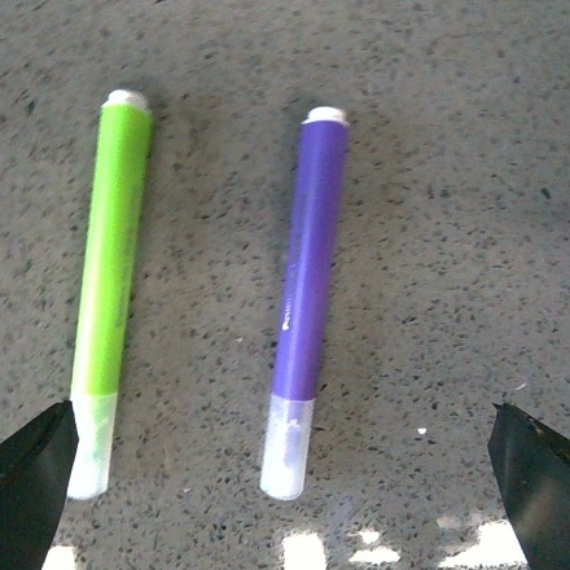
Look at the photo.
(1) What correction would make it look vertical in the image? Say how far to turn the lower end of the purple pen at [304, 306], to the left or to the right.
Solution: turn it 8° right
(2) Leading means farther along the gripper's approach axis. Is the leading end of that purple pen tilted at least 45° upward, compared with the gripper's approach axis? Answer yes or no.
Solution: yes
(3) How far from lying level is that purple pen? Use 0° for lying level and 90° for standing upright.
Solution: 0°
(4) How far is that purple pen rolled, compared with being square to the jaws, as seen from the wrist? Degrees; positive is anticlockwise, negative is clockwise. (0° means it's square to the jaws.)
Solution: -7
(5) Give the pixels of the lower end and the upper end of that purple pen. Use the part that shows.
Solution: [277, 498] and [331, 107]
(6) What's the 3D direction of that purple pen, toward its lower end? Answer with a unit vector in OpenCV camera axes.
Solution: (-0.13, 0.99, -0.01)
